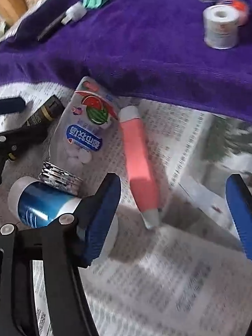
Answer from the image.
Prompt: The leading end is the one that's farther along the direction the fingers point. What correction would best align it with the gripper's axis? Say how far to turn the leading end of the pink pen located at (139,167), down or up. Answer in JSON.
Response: {"turn": "down", "degrees": 46}

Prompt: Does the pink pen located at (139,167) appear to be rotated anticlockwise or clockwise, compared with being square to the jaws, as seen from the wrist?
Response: anticlockwise

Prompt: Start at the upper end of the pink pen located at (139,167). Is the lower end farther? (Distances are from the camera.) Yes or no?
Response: no

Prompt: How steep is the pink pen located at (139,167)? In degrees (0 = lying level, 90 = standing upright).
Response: 3 degrees

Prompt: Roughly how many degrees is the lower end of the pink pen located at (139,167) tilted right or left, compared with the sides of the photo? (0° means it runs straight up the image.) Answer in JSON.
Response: {"direction": "right", "degrees": 11}

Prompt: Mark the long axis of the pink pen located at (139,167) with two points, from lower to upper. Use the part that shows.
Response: (153,228) and (128,106)

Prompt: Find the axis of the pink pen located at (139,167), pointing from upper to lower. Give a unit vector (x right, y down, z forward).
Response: (0.15, 0.94, -0.32)

